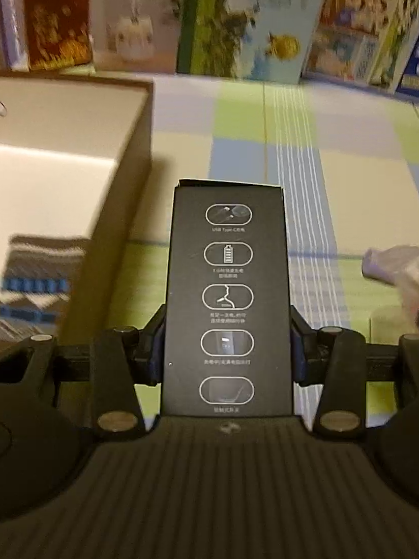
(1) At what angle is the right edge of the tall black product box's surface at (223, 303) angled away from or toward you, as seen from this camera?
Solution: away by 3°
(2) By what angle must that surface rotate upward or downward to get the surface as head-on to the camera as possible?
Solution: turn it down by 21°
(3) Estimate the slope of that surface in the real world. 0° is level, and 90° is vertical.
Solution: 7°
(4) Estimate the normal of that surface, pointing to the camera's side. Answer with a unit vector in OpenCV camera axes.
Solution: x=0.01, y=-0.41, z=-0.91
